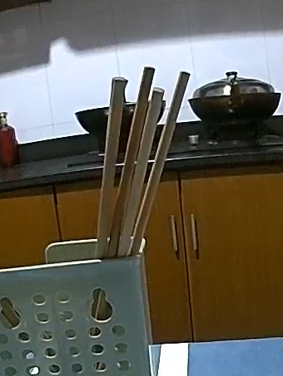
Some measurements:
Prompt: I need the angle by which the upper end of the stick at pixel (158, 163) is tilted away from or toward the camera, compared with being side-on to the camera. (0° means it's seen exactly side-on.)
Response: Toward the camera by 6°.

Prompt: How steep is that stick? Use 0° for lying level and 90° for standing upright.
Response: 69°.

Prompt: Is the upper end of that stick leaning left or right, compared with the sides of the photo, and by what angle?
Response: Right by 16°.

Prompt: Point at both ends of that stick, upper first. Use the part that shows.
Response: (185, 71) and (133, 255)

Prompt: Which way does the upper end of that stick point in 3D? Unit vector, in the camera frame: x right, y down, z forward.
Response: (0.26, -0.95, -0.15)

